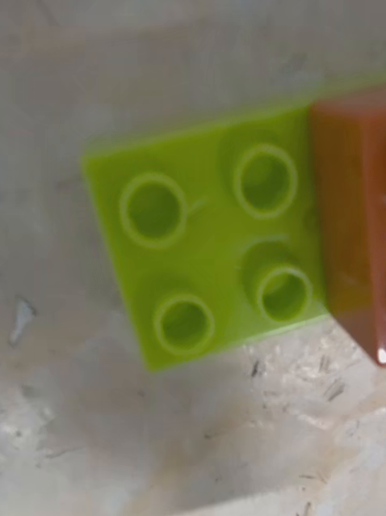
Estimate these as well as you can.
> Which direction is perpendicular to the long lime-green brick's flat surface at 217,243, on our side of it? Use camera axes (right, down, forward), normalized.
x=0.14, y=0.24, z=-0.96
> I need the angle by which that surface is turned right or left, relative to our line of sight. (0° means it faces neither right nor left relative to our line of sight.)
11 degrees right
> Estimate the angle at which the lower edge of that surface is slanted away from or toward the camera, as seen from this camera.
13 degrees away from the camera
